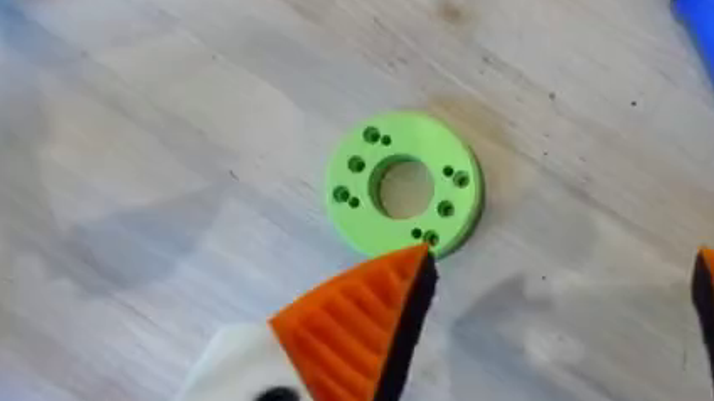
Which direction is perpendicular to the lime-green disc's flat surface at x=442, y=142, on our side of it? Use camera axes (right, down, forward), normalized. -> (-0.29, -0.14, -0.95)
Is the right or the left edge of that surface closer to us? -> Right
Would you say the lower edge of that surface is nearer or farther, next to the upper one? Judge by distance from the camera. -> Nearer
